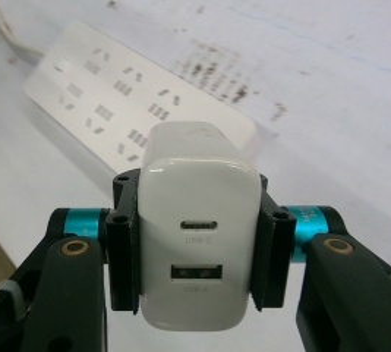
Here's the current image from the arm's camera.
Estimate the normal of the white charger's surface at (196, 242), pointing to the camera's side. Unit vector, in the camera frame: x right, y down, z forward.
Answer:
(0.11, 0.29, -0.95)
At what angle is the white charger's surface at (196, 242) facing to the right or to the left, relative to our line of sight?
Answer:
7 degrees right
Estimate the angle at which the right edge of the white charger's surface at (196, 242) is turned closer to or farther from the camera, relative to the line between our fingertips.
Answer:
1 degree closer
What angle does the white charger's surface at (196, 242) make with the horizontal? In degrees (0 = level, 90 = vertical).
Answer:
39 degrees
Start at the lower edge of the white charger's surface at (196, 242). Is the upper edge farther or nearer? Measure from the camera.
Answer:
Nearer
